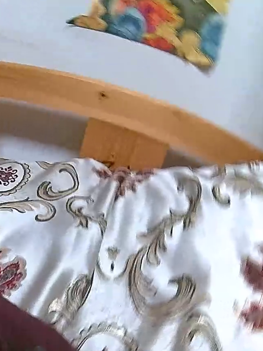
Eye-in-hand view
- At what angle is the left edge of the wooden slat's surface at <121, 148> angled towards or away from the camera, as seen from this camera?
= towards by 2°
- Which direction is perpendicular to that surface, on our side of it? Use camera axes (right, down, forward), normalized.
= x=0.07, y=0.21, z=-0.98
